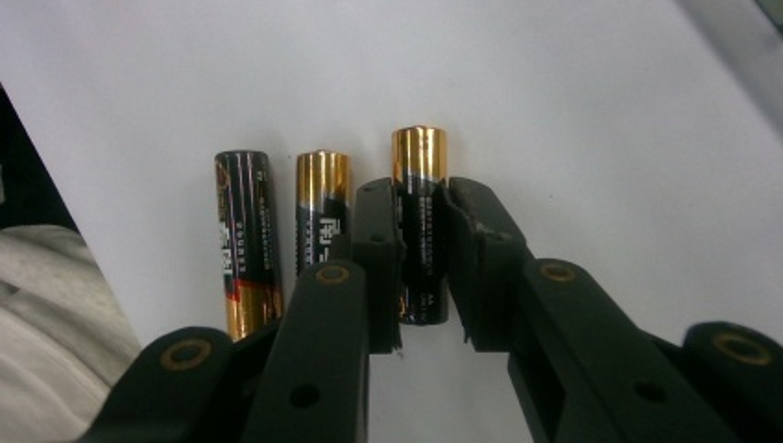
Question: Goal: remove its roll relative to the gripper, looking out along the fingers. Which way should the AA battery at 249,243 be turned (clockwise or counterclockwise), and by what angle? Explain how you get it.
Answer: Ends: upper 241,152; lower 257,335
Axis, lower to upper (right, down, forward): (-0.07, -1.00, -0.03)
Fingers: (-0.01, -0.29, 0.96)
Result: turn it clockwise by 5 degrees

